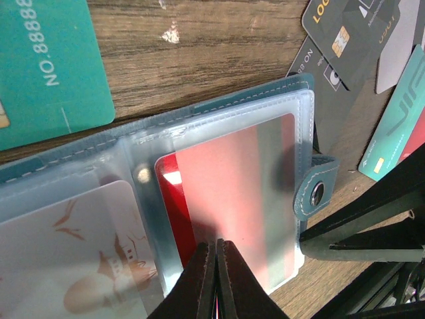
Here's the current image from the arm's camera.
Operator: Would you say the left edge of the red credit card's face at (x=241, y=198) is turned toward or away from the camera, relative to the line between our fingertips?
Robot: Toward.
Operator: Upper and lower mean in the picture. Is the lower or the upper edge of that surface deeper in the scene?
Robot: Lower.
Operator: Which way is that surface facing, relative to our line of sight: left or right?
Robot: Right.
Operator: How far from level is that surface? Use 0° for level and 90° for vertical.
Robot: 5 degrees.
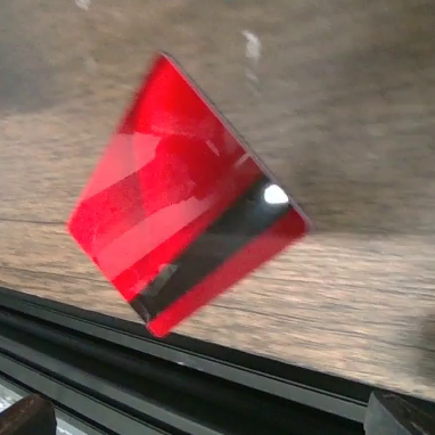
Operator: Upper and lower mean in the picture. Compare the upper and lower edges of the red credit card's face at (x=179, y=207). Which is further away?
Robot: Lower.
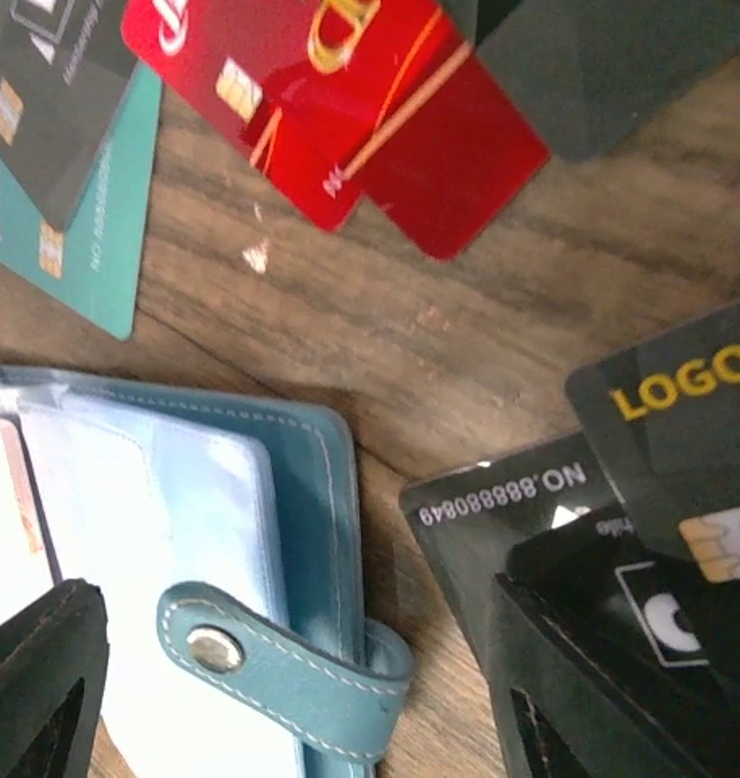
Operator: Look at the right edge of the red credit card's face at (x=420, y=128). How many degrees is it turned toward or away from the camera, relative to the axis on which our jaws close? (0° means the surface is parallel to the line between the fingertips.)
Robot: Toward by 35 degrees.
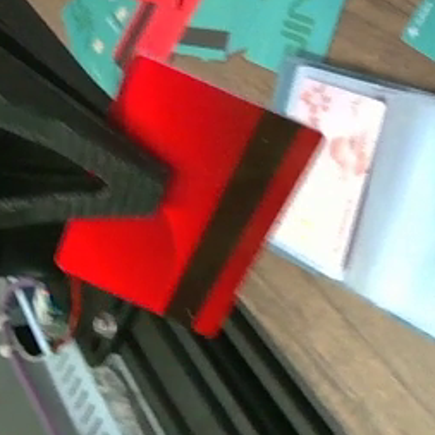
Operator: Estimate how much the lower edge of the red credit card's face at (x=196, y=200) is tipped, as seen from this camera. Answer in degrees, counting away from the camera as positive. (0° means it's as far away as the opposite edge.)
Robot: 39
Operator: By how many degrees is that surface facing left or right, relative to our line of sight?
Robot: Left by 11 degrees.
